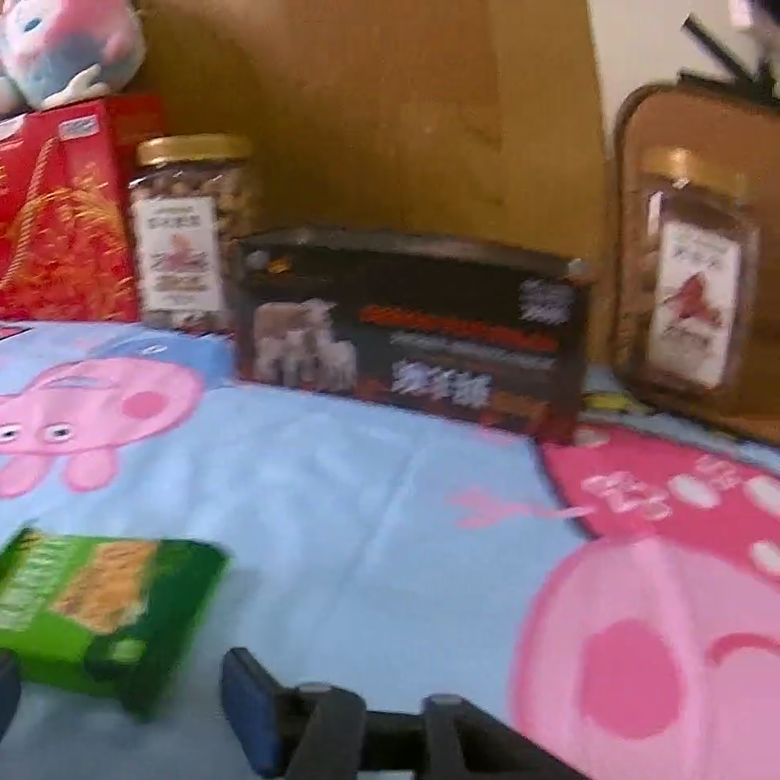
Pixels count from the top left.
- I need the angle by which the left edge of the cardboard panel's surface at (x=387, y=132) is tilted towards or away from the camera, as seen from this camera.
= Away by 11°.
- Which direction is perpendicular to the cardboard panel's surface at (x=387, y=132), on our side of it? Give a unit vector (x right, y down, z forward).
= (-0.22, 0.38, -0.90)
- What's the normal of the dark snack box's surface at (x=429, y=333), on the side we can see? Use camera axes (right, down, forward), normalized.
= (-0.25, 0.30, -0.92)
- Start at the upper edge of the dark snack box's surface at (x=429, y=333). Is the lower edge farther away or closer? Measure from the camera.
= Farther away.
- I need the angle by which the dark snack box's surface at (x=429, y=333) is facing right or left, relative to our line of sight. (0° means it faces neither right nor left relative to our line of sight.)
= Left by 11°.
